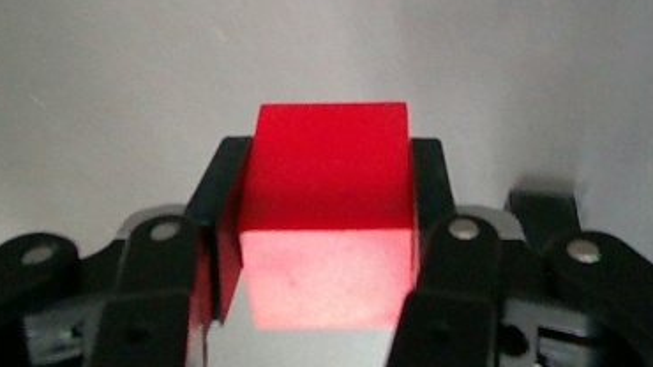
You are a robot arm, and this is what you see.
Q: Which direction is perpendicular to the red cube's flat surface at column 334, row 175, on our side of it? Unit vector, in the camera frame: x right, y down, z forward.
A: x=-0.06, y=-0.64, z=-0.77
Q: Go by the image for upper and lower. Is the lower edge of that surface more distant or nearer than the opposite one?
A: Nearer
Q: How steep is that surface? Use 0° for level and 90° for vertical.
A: 85°
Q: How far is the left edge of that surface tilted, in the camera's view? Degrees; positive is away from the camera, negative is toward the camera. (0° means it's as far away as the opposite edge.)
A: 4
